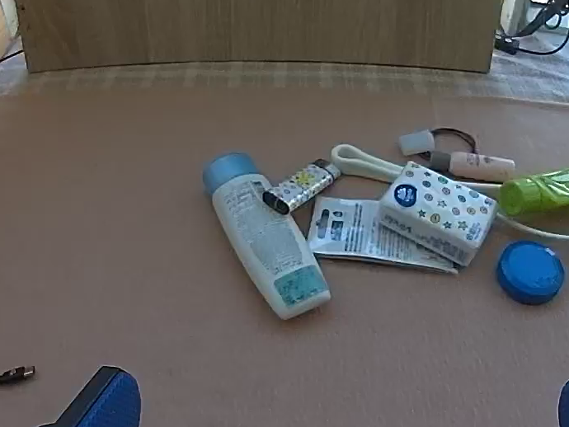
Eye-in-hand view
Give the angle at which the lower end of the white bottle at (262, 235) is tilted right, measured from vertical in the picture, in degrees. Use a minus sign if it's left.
31
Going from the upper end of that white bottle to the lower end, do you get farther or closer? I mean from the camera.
closer
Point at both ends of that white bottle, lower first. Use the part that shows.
(308, 312) and (216, 157)
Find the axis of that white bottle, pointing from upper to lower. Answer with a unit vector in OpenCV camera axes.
(0.45, 0.69, -0.56)
